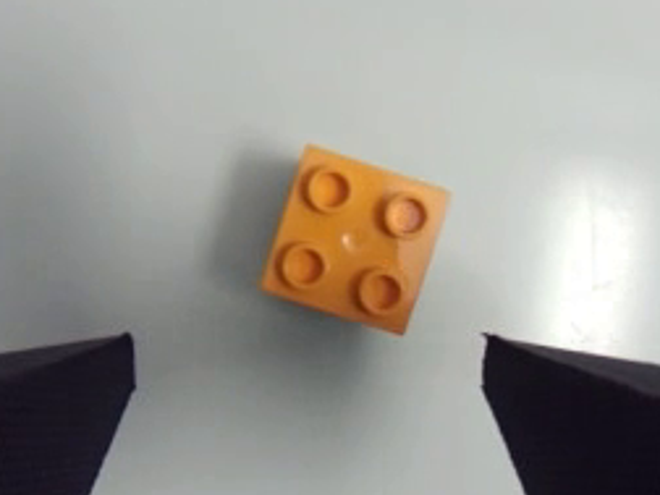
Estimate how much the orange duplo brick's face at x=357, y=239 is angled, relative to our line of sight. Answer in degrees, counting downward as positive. 2
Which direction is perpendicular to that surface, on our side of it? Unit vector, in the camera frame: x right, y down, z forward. [-0.02, 0.04, -1.00]
